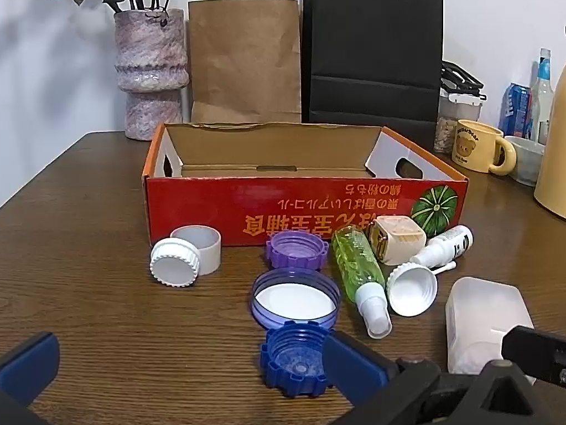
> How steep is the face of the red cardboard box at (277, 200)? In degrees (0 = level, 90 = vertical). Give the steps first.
Normal (right, down, forward): (0.20, 0.45, -0.87)
Up: (0.08, -0.91, -0.42)
Result: 88 degrees
